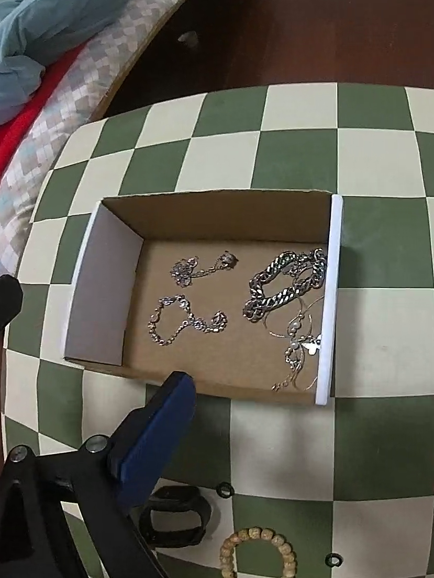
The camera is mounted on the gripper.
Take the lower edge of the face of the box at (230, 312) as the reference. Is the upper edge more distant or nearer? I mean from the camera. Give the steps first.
Normal (right, down, forward): x=-0.36, y=-0.25, z=-0.90
Result: More distant.

